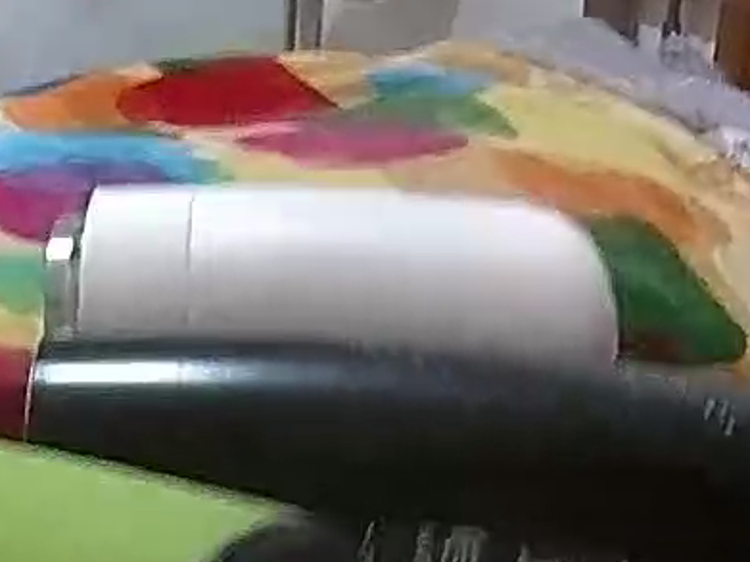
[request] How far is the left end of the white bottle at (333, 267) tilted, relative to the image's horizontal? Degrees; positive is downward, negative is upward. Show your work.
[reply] Ends: left (44, 266); right (621, 299)
Result: -3
